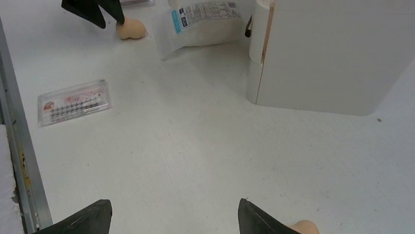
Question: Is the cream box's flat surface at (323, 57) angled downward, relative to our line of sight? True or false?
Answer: True.

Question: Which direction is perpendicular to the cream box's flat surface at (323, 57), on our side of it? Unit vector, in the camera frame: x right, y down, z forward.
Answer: (-0.15, 0.75, -0.64)

